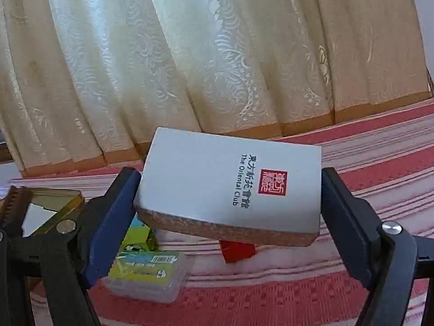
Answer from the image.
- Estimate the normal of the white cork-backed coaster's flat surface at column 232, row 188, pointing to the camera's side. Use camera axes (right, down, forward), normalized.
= [-0.06, -0.47, -0.88]
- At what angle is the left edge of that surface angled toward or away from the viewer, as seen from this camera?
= 1 deg away
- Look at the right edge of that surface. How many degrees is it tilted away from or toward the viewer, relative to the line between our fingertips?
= 2 deg toward
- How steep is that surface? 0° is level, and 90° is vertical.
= 39 deg
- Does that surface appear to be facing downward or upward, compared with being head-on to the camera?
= Up
